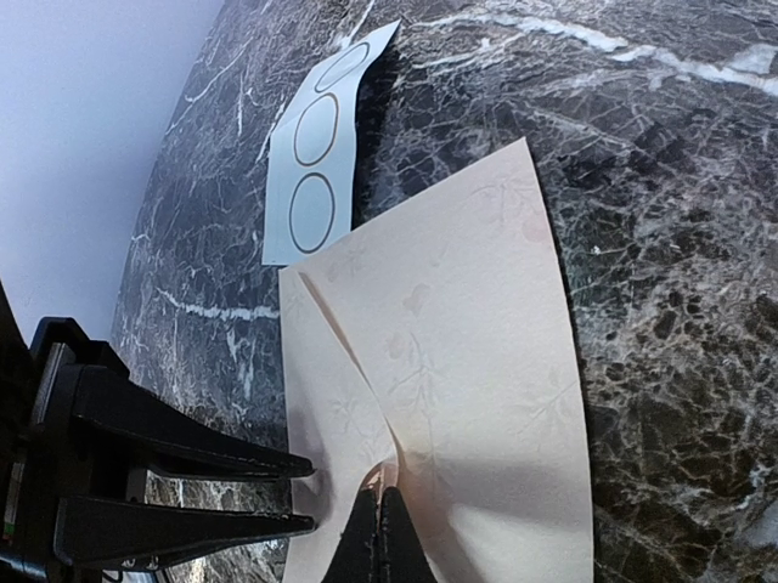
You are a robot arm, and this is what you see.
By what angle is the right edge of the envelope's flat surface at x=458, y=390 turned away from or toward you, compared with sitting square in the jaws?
44° toward

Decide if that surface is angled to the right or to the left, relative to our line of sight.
Left

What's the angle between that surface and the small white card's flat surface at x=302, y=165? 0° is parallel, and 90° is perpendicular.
11°

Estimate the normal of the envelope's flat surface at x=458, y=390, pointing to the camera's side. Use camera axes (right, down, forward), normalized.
[-0.69, -0.20, -0.70]

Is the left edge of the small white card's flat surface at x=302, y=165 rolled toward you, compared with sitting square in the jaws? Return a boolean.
False

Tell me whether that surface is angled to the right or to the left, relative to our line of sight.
Left

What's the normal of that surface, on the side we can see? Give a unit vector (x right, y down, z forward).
[-0.72, -0.02, -0.69]

